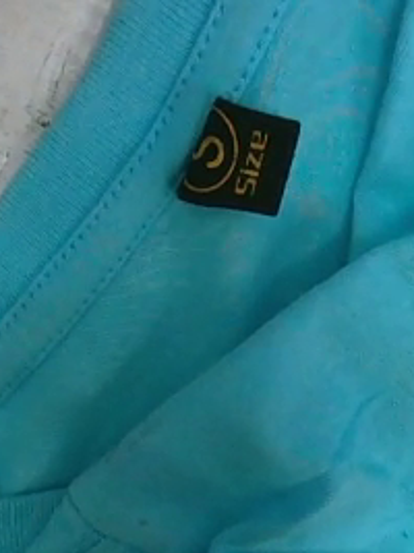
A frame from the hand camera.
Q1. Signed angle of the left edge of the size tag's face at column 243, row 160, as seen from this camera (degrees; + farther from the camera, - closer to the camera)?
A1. -11

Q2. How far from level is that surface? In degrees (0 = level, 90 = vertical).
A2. 4°

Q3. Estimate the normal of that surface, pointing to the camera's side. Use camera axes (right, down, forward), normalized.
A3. (0.15, 0.23, -0.96)

